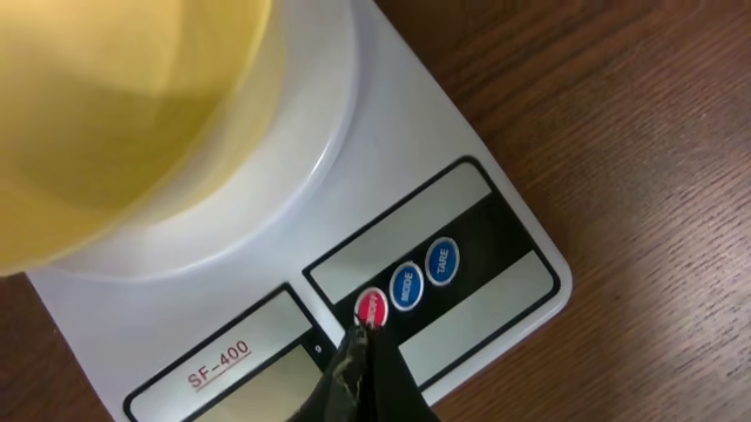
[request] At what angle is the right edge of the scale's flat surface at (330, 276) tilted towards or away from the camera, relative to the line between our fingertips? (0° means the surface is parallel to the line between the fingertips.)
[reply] 0 deg.
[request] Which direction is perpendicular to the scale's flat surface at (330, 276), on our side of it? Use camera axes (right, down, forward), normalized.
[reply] (0.00, -0.03, -1.00)
